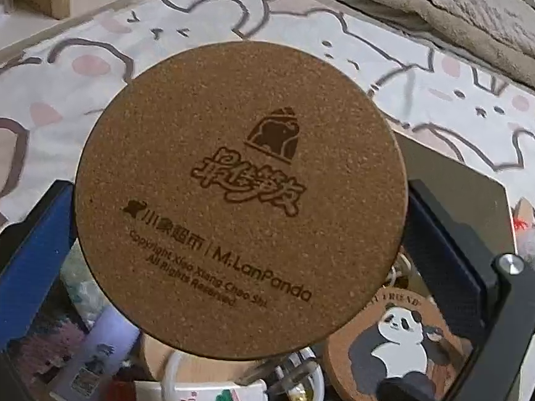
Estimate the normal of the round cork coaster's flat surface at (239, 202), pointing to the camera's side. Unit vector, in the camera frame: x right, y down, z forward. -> [0.01, -0.17, -0.99]
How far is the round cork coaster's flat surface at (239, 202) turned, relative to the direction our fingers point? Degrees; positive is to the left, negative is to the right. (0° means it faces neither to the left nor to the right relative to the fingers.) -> 7
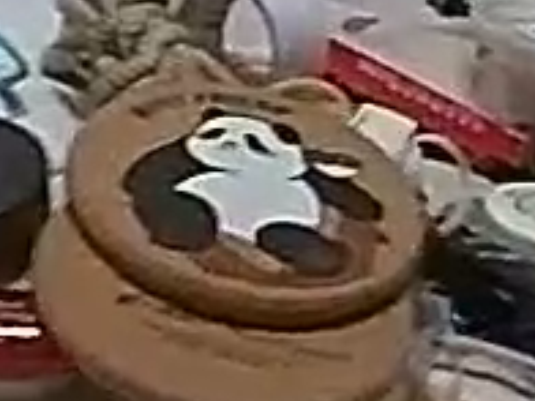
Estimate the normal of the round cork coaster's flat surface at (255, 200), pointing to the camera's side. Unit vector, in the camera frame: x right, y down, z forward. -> [0.23, -0.80, -0.55]
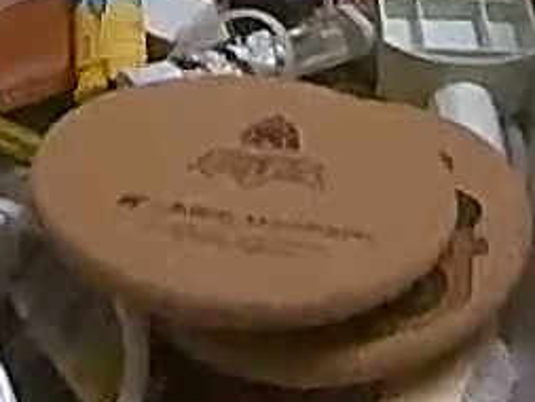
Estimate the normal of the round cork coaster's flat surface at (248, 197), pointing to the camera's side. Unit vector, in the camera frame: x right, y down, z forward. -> [0.12, -0.80, -0.58]
